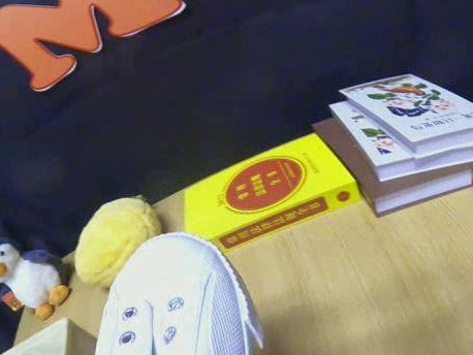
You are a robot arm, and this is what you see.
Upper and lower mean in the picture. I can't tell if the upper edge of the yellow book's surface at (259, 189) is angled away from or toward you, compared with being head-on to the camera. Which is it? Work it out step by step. Normal (right, down, forward): (-0.46, -0.74, -0.50)
Result: away
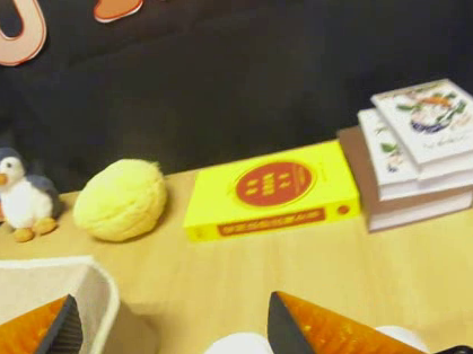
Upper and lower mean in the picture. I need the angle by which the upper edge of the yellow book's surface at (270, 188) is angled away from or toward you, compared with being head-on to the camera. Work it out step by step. Normal (right, down, forward): (-0.28, -0.80, -0.53)
Result: 54° away
